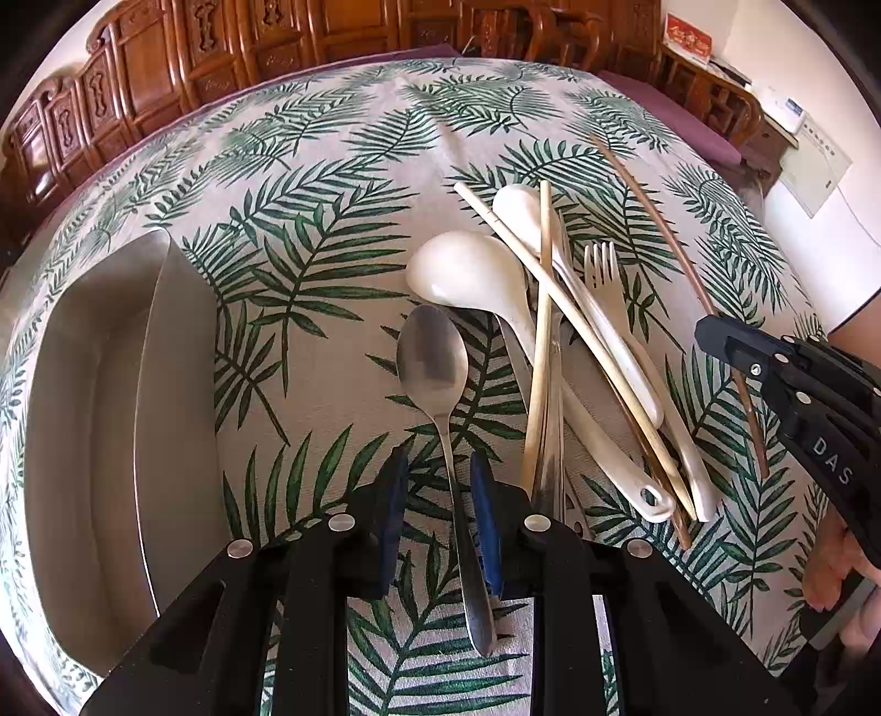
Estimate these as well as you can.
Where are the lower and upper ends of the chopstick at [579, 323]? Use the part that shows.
[677, 481] and [456, 182]
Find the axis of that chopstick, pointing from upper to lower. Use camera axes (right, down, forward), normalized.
x=0.60, y=0.79, z=-0.11
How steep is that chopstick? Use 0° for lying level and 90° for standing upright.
13 deg.
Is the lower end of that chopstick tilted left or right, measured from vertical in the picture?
Right.
